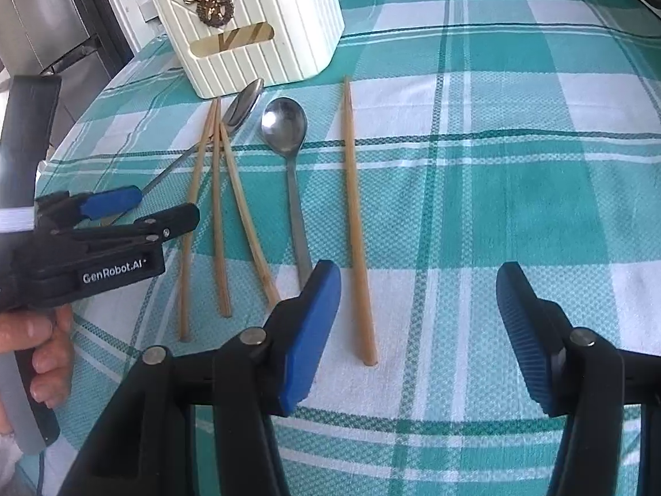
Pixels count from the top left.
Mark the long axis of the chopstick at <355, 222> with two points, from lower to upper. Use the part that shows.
<371, 366> and <346, 77>

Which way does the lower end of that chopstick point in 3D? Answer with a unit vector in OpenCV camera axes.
x=0.03, y=0.85, z=-0.52

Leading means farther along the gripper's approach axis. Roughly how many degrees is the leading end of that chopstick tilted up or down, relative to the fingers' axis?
33 deg up

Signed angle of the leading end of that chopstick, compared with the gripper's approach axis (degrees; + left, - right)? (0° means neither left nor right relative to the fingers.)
12

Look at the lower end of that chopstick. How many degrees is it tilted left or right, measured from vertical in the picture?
5 deg right

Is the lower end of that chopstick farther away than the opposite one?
no

